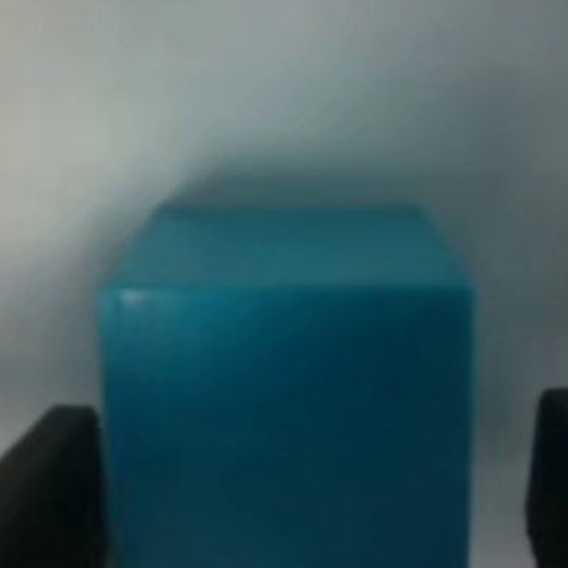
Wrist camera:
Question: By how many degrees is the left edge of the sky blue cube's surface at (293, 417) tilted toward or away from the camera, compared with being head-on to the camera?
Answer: 2 deg toward.

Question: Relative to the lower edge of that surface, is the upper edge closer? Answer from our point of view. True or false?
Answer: True.

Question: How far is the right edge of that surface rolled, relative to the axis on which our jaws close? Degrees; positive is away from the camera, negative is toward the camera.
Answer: -1

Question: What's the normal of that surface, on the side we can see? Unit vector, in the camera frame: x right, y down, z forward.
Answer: (0.02, 0.25, -0.97)

